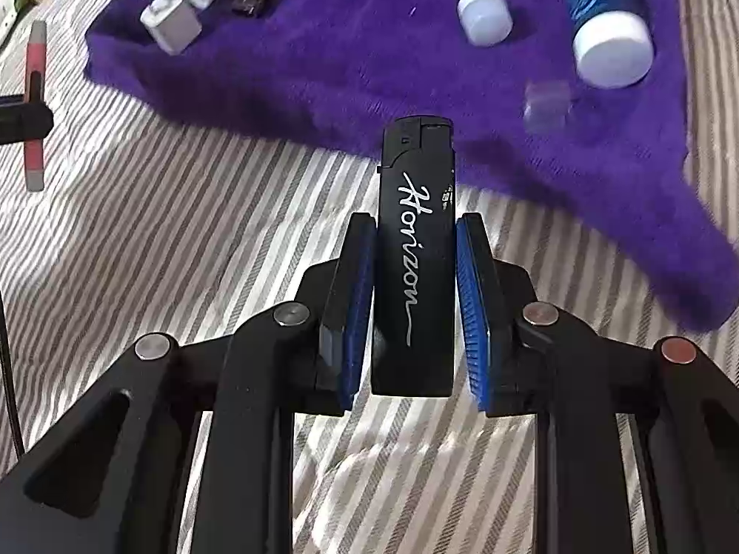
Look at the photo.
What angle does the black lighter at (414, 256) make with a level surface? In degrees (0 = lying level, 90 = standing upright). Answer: 7°
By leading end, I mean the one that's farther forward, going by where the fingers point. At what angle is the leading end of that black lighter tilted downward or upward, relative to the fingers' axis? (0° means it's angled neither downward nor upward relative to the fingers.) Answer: 48° up
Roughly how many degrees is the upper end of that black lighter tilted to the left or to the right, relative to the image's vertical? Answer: 1° right
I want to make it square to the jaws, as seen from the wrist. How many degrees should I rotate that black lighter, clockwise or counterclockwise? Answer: turn it 2° CCW
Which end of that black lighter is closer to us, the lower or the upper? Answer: lower
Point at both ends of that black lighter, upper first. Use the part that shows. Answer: (417, 116) and (411, 396)
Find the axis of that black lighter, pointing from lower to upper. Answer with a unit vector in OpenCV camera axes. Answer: [0.05, -0.99, 0.11]
